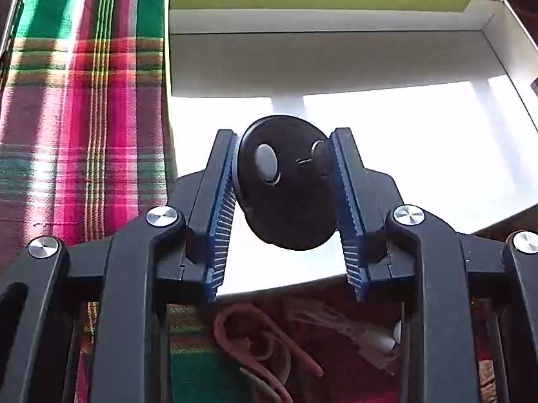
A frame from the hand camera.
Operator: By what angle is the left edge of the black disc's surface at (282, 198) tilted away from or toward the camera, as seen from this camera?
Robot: 19° toward the camera
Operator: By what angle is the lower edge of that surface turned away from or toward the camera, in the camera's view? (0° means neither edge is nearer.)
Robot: 15° away from the camera
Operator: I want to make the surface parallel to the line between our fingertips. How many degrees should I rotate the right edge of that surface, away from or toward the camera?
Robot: turn it 17° toward the camera
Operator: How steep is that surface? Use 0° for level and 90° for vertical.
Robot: 34°
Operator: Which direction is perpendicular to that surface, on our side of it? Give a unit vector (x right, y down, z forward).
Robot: (0.28, 0.26, -0.92)
